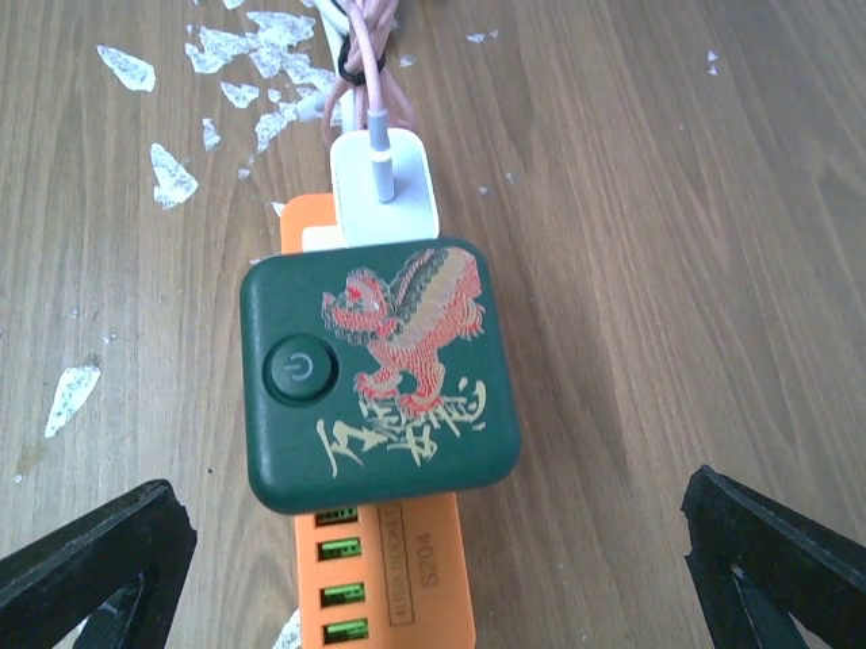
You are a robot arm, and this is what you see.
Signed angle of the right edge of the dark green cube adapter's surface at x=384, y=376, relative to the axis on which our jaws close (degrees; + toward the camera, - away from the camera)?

-5

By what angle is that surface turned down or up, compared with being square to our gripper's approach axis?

44 degrees up.

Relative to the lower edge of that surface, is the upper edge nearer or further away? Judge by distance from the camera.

Further away.

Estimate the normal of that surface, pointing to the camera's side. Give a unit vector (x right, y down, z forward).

[0.07, -0.30, -0.95]

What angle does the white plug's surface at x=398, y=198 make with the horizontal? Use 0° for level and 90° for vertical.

1 degree.

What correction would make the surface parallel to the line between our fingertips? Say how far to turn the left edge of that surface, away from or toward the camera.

Turn it 5 degrees away from the camera.

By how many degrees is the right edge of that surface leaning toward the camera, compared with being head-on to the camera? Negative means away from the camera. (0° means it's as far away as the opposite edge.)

-1

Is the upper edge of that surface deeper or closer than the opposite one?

Deeper.

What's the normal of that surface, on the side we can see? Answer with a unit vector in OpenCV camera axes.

[0.07, -0.36, -0.93]

